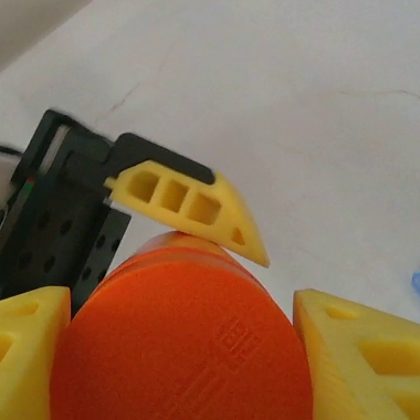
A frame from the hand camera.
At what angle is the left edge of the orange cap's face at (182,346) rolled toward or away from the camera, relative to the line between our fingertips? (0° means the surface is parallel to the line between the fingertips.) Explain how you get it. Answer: Normal (right, down, forward): (0.08, -0.06, -0.99)
Line between the fingertips: (1.00, 0.00, 0.06)
Result: 1 degree toward the camera.
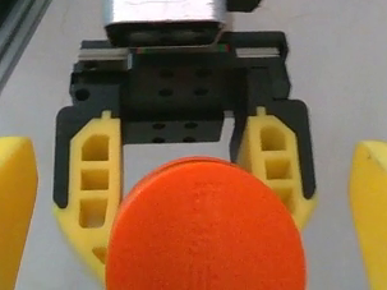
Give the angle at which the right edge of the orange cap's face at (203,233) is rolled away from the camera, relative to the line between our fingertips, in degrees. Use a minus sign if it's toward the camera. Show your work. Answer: Normal (right, down, forward): (0.06, -0.03, -1.00)
Line between the fingertips: (1.00, 0.01, 0.01)
Result: 3
